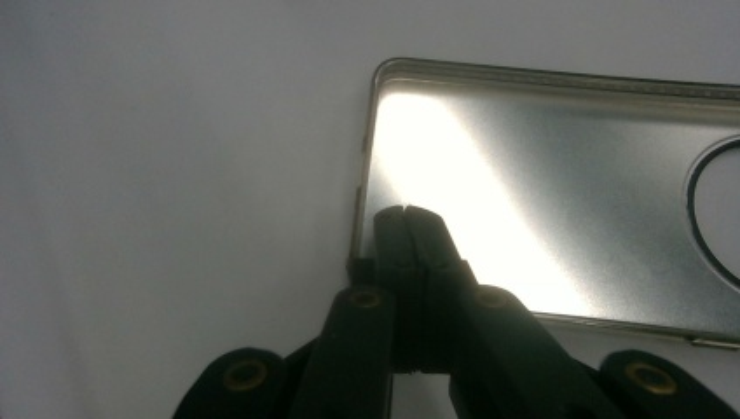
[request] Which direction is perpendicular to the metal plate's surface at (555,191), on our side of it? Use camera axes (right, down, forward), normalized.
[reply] x=-0.02, y=-0.25, z=-0.97
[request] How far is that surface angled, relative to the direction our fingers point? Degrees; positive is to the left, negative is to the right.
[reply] 2
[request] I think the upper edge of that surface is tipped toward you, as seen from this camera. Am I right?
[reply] no
